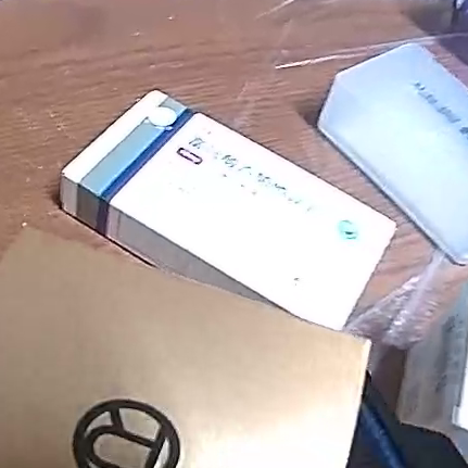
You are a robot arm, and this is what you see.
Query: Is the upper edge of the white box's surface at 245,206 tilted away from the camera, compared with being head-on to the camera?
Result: Yes.
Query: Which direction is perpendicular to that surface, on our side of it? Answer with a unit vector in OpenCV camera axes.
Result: x=0.21, y=-0.58, z=-0.78
